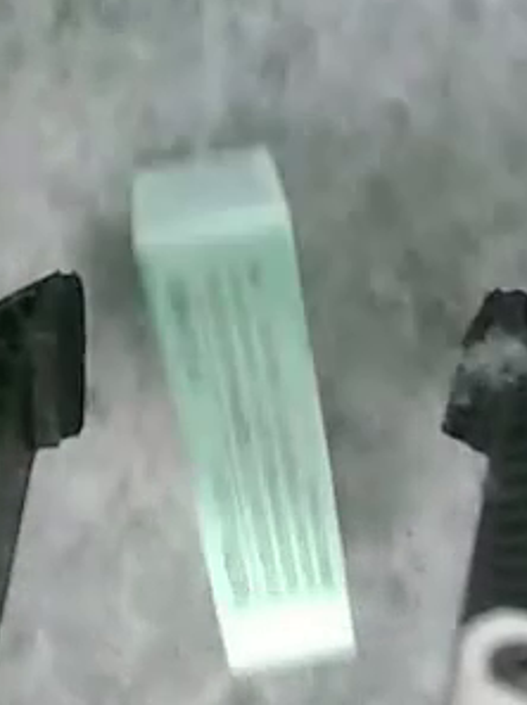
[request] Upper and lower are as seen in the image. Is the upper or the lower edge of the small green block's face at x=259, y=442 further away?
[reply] lower
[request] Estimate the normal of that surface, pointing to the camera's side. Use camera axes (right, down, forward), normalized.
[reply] (0.16, 0.55, -0.82)
